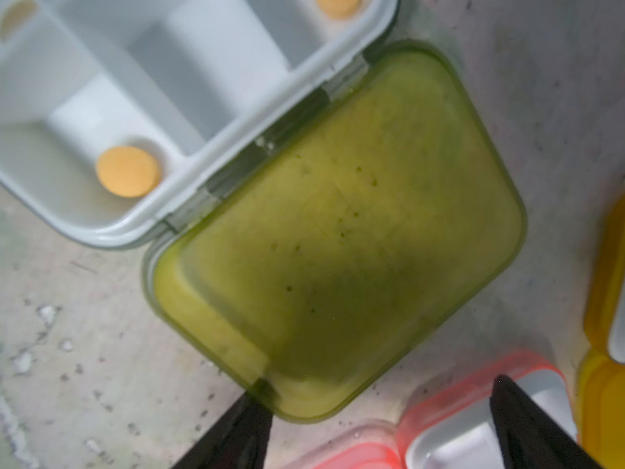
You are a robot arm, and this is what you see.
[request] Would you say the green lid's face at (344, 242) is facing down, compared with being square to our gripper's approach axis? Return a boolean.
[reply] false
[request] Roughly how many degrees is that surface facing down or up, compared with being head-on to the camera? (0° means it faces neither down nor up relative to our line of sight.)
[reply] down by 17 degrees
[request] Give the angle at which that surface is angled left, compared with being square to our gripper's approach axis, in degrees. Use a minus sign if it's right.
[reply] -12
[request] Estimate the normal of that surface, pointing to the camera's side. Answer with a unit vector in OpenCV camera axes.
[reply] x=0.00, y=0.27, z=-0.96
